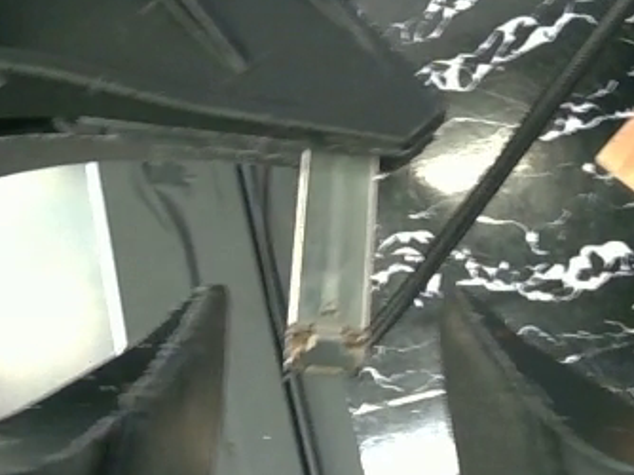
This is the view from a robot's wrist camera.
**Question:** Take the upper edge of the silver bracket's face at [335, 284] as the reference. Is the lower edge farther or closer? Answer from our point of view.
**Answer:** closer

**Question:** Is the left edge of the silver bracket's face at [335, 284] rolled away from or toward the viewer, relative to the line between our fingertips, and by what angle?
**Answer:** toward by 6 deg

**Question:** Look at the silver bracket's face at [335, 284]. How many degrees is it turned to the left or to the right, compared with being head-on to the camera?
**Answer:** right by 6 deg

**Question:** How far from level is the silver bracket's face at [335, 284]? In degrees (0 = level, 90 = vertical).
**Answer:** 26 deg

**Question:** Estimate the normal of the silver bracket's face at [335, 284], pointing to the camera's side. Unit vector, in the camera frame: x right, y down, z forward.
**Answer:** (0.07, -0.27, -0.96)

